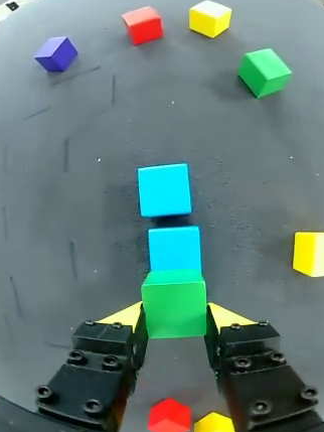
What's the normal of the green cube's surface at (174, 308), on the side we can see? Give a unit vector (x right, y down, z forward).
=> [-0.11, -0.04, -0.99]
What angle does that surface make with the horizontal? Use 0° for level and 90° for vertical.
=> 1 degree
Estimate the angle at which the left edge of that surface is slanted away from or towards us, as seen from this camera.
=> away from us by 3 degrees
